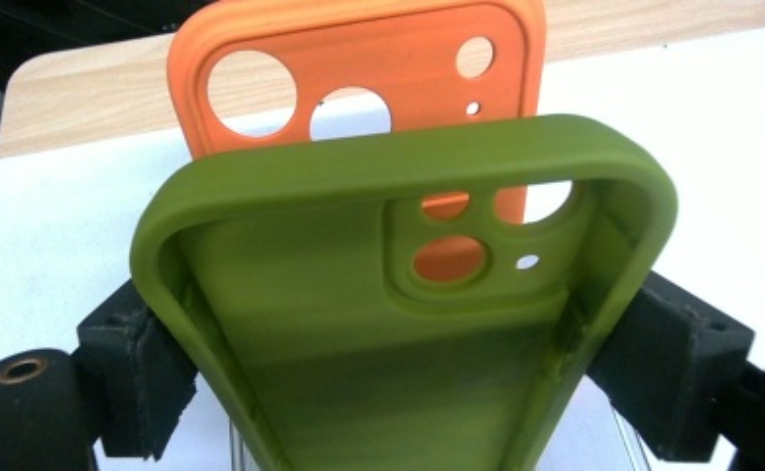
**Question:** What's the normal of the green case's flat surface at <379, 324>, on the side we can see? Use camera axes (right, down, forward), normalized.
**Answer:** (0.13, 0.58, -0.80)

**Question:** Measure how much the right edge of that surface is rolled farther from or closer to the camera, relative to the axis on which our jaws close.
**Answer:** 4 degrees farther

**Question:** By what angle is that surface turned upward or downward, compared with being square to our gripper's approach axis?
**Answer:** 18 degrees down

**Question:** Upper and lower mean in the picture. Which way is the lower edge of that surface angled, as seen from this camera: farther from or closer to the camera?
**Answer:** farther

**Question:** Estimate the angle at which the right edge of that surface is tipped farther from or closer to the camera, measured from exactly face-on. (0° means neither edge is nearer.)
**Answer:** 10 degrees farther

